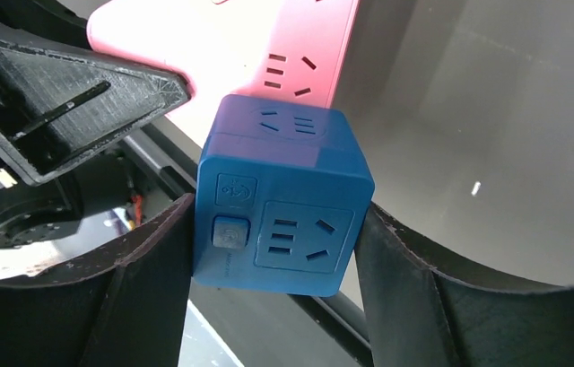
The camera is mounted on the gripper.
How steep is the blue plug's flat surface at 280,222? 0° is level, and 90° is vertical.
42°
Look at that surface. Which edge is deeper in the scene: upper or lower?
lower
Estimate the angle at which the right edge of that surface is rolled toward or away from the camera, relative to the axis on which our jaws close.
away by 1°
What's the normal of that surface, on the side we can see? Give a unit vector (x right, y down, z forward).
[0.03, 0.45, -0.89]
